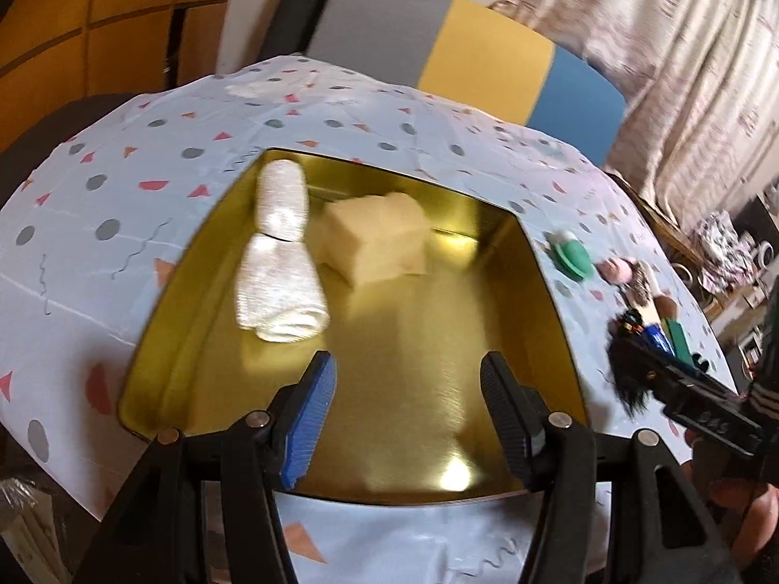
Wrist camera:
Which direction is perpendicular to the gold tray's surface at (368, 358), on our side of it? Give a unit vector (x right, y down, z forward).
x=0.28, y=-0.61, z=-0.74
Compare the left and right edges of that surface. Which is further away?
Right.
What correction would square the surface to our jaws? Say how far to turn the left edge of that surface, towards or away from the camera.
Turn it away from the camera by 18 degrees.
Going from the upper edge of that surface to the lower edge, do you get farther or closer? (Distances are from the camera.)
Closer.
